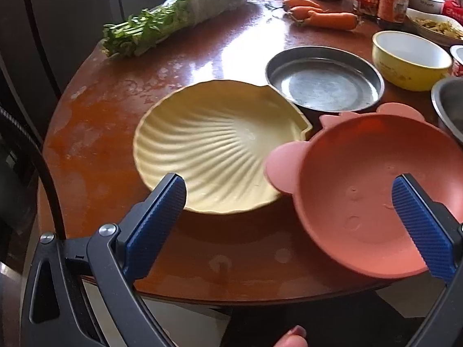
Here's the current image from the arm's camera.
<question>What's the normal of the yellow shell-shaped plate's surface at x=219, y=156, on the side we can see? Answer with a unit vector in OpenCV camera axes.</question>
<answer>x=-0.07, y=-0.60, z=-0.79</answer>
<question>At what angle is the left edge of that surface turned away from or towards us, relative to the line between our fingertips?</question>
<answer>5 deg towards</answer>
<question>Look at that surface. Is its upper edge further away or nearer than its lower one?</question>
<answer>further away</answer>
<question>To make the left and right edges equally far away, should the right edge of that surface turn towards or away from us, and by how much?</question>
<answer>turn it 7 deg away from us</answer>
